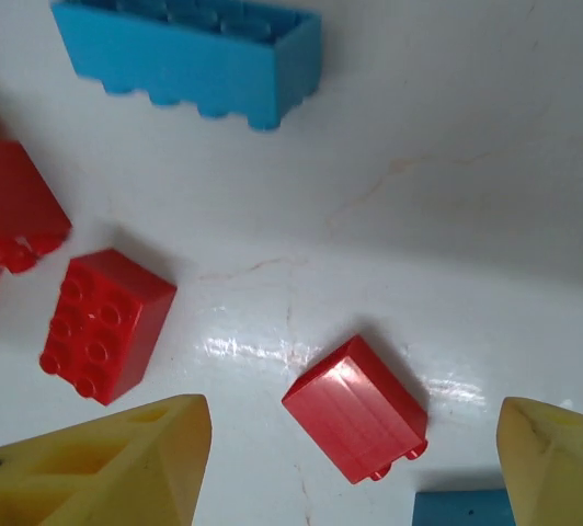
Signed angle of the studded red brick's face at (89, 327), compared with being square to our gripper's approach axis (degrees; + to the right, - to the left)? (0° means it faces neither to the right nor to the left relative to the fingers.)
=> -14
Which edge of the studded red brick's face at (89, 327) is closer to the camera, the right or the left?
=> right
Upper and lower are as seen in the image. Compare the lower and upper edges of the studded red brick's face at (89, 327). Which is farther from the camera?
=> lower
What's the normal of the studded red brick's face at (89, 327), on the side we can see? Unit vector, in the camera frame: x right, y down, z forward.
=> [-0.36, 0.21, -0.91]
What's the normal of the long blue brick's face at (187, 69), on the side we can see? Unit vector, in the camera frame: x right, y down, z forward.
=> [-0.40, 0.63, -0.67]
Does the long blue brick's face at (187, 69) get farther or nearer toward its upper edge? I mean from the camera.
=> nearer
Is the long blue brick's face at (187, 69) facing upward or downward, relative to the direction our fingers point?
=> down
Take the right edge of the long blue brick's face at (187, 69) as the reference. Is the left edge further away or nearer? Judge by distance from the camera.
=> further away
